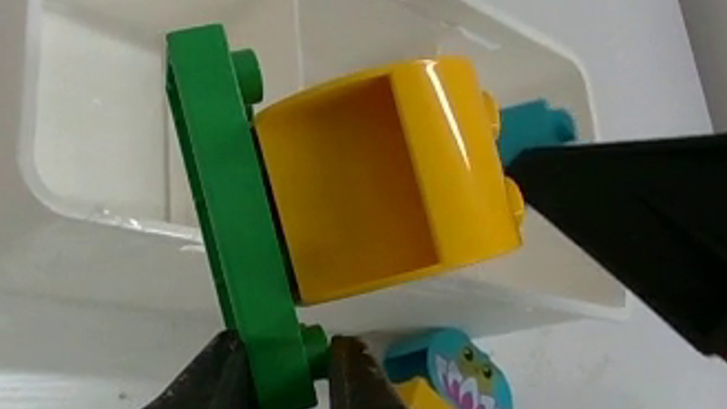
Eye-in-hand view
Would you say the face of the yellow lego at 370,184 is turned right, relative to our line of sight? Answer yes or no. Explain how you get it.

Normal (right, down, forward): (-0.18, 0.00, -0.98)
Result: no

